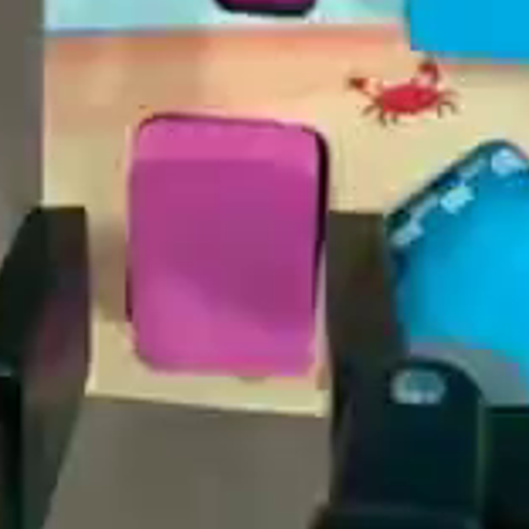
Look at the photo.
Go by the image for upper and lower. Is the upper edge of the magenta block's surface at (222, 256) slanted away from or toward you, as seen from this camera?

Toward

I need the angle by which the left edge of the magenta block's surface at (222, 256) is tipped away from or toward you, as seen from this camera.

Away by 5°

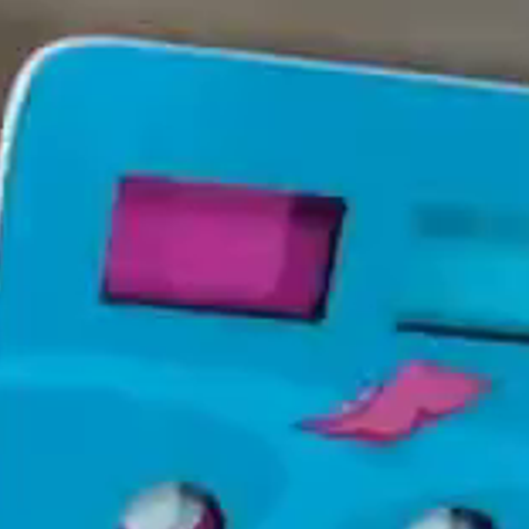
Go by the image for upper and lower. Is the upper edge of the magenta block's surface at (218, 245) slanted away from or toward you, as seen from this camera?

Toward

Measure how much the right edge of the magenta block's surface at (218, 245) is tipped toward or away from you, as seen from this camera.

Away by 16°

